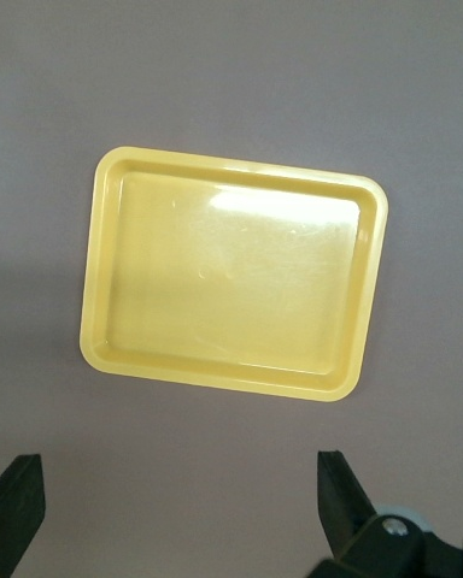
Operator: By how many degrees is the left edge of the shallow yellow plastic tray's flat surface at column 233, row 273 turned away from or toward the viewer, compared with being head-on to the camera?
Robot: 0°
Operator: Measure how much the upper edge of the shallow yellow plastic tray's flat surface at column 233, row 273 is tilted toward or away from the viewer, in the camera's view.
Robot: toward the viewer by 5°
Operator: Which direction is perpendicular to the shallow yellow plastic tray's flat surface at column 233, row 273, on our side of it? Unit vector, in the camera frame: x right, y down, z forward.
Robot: (0.00, 0.12, -0.99)
